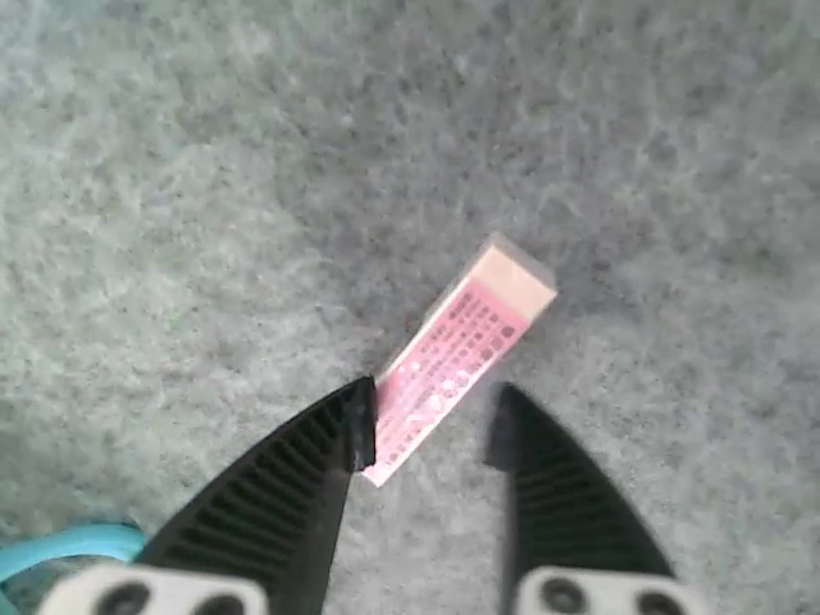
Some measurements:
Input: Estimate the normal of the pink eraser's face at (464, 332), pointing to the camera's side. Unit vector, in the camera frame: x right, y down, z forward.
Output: (-0.13, 0.38, -0.92)
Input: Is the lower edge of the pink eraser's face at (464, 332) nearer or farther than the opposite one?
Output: farther
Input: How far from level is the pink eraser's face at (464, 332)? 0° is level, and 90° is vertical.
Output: 2°
